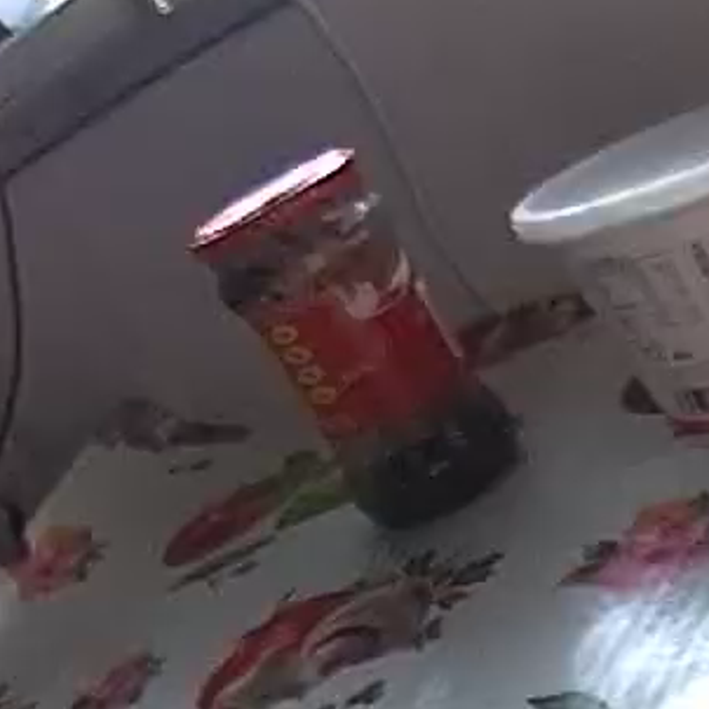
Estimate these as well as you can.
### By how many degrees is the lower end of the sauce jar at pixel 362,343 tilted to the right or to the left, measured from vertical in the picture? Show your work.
Ends: lower 458,507; upper 266,182
Result: 31° right.

